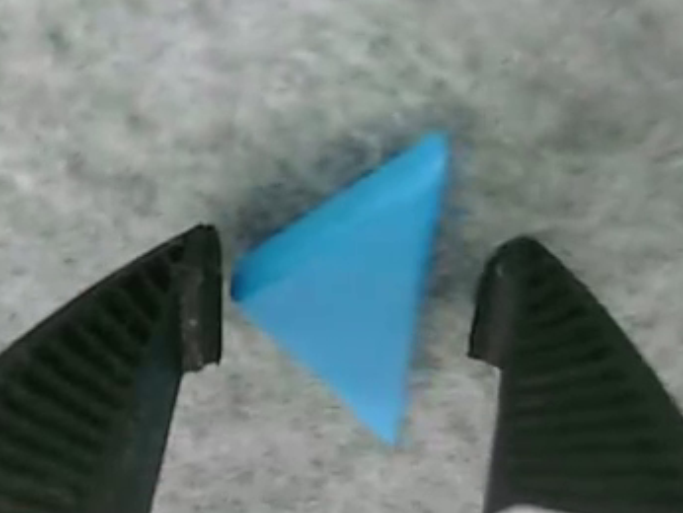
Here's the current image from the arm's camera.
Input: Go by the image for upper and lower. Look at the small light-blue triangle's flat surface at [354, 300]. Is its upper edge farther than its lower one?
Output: No.
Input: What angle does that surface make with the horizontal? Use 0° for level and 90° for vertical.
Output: 4 degrees.
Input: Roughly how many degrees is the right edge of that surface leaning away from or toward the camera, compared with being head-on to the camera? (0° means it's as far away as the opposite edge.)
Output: 0 degrees.
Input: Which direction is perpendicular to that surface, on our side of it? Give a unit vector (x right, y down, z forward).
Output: x=-0.01, y=0.69, z=-0.73
